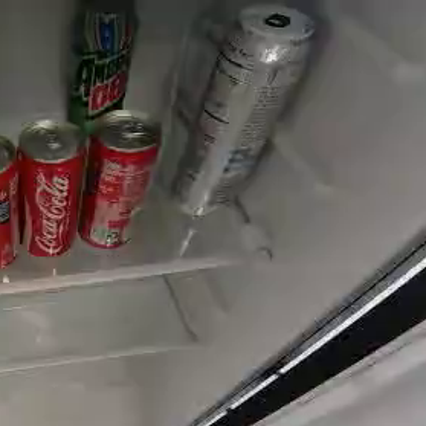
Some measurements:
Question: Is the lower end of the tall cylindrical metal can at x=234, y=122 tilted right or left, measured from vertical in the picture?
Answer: Left

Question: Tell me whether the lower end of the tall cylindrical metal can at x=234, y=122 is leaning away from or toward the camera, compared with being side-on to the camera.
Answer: Away

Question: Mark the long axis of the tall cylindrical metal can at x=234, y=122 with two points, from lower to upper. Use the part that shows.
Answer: x=190, y=214 and x=286, y=6

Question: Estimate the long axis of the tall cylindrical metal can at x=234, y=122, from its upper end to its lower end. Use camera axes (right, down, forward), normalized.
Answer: [-0.34, 0.75, 0.56]

